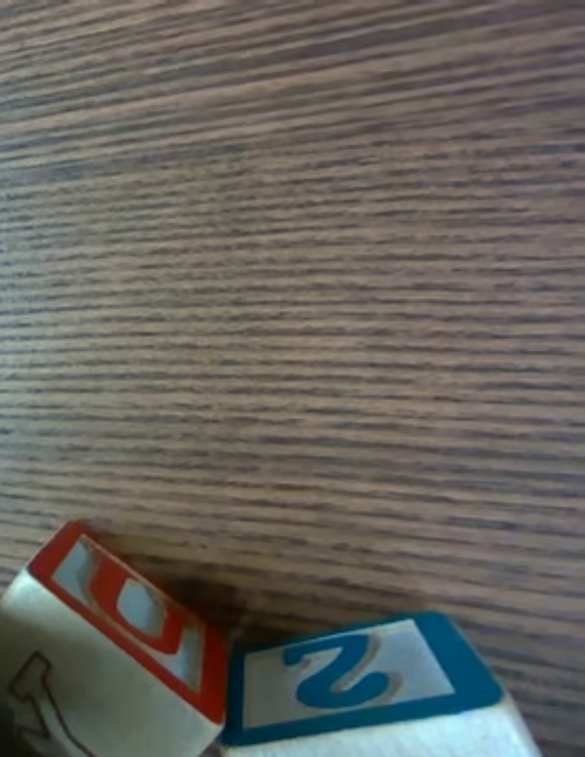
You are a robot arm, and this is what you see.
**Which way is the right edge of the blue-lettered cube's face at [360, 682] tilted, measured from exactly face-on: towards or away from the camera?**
towards

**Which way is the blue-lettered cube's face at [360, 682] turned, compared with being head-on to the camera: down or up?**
up

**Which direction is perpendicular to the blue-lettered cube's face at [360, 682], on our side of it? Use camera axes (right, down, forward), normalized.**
x=-0.39, y=-0.92, z=-0.05

